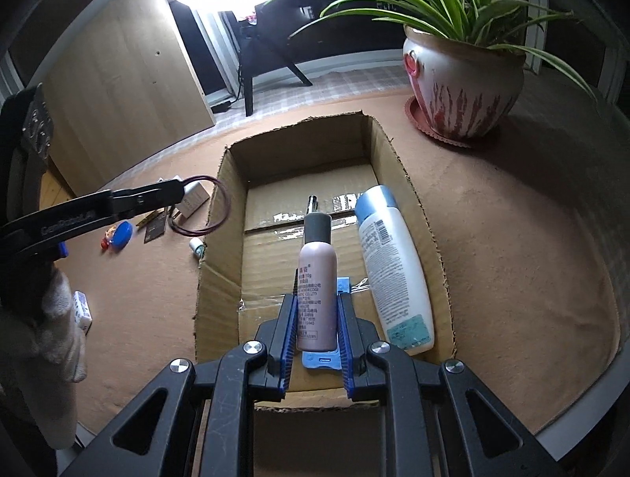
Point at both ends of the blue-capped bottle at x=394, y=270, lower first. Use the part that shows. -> x=412, y=354 and x=370, y=188
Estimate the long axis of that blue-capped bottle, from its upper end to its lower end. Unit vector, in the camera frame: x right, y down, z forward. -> (0.09, 0.85, -0.52)
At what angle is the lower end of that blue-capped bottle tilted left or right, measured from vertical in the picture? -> 14 deg right
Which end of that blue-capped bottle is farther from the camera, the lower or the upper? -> the upper end
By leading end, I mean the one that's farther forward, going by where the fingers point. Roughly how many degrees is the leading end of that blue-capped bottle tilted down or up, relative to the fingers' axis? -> 44 deg up
